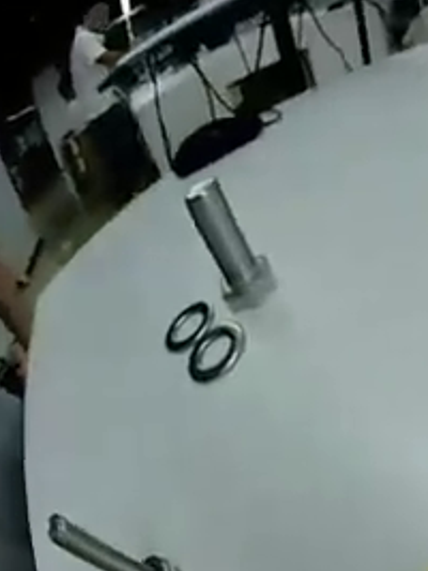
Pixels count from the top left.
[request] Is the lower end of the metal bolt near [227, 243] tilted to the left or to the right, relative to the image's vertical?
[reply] right
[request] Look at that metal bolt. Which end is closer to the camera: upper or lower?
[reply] upper
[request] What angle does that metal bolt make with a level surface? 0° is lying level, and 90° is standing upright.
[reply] 87°
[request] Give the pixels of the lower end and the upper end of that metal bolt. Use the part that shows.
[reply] [261, 300] and [196, 184]
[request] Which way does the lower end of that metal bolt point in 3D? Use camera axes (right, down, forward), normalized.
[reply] x=0.54, y=0.73, z=0.42
